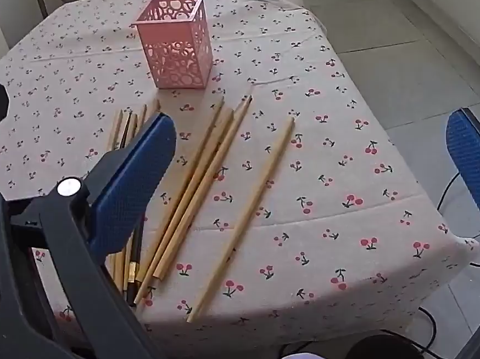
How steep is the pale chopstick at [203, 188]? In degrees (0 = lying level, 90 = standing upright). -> 1°
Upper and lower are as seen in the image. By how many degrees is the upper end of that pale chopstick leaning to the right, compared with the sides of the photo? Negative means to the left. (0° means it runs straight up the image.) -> 27
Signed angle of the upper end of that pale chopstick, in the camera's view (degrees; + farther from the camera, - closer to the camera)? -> 26
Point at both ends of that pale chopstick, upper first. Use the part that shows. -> [251, 96] and [158, 278]
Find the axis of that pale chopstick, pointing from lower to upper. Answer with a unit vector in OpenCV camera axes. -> x=0.36, y=-0.81, z=0.46
